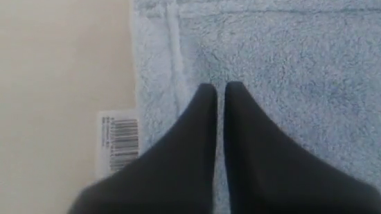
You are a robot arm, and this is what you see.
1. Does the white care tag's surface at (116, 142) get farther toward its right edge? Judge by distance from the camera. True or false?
False
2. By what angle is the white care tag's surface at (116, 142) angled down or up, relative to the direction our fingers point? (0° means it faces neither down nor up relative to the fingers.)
Up by 30 degrees
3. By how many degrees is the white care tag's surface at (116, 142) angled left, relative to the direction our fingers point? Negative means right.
7
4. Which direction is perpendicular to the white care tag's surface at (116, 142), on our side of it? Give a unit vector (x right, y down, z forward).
[-0.19, 0.04, -0.98]
